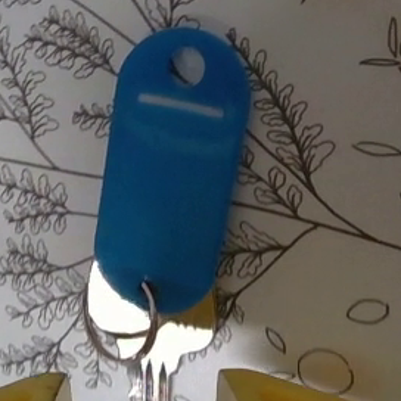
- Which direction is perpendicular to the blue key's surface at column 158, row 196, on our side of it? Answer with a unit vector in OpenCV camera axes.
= (-0.26, 0.24, -0.94)
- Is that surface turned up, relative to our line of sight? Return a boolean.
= false
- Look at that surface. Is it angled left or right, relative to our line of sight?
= left
